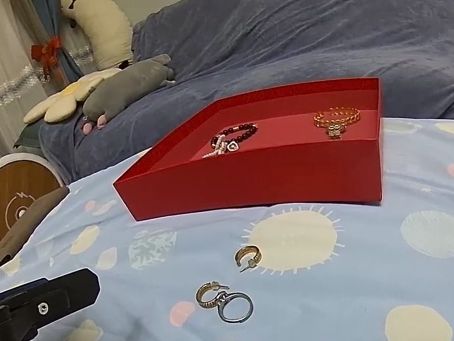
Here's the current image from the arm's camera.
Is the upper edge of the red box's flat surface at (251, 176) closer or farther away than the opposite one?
closer
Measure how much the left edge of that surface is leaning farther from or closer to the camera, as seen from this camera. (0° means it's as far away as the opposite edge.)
22 degrees farther
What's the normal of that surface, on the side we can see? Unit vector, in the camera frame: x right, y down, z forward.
x=-0.37, y=0.50, z=-0.78
